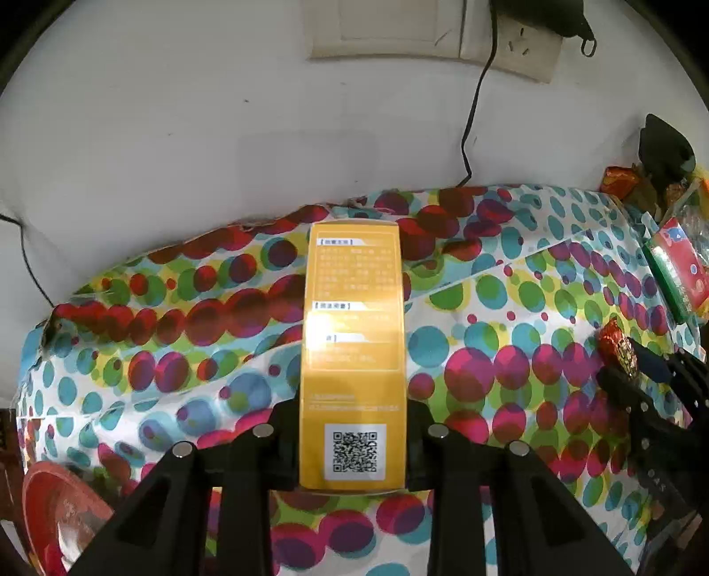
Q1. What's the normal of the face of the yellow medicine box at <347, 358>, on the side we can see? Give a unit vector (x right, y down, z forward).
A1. [0.02, -0.38, -0.93]

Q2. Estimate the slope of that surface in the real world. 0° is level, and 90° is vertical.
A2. 6 deg

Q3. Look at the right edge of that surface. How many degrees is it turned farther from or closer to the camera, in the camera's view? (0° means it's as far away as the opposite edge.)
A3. 0 deg

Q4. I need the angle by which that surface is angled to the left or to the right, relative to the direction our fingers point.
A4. Left by 1 deg

